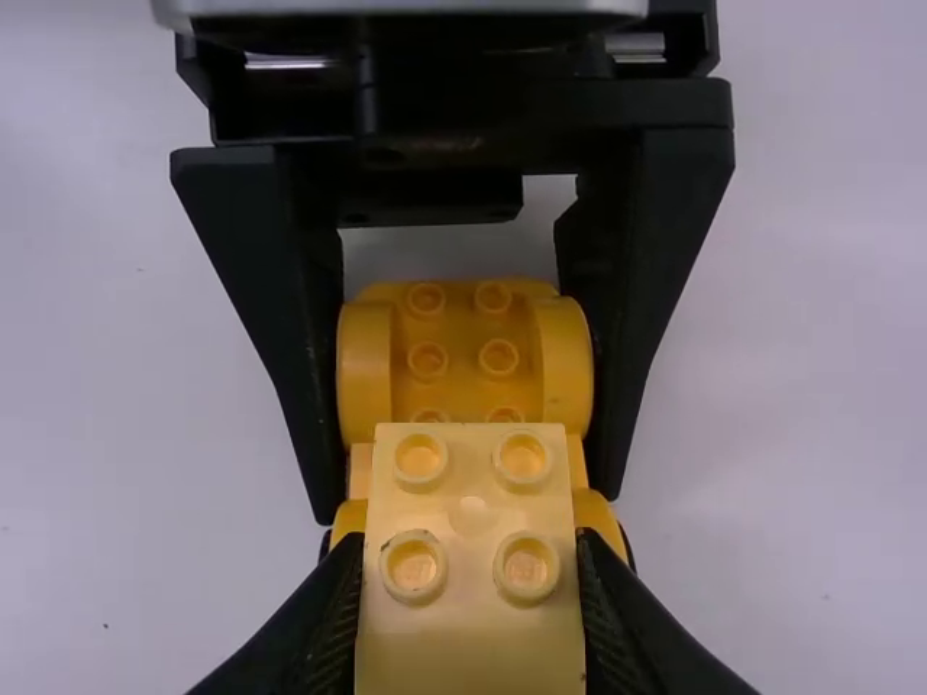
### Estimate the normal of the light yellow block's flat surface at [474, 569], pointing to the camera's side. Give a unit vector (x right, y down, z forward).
x=0.03, y=-0.52, z=-0.85

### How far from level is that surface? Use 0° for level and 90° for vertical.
2°

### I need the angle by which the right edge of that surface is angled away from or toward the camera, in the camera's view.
away by 3°

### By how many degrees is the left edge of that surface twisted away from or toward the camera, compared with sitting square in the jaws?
toward by 3°

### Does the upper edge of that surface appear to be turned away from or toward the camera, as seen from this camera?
away

